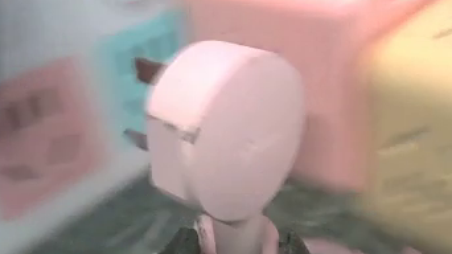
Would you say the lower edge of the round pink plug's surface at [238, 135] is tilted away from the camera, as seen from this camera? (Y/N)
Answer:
Y
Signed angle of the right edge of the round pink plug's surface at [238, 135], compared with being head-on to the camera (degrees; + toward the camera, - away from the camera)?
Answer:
-42
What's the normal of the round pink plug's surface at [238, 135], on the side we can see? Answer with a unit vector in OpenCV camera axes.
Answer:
x=0.64, y=0.21, z=-0.74
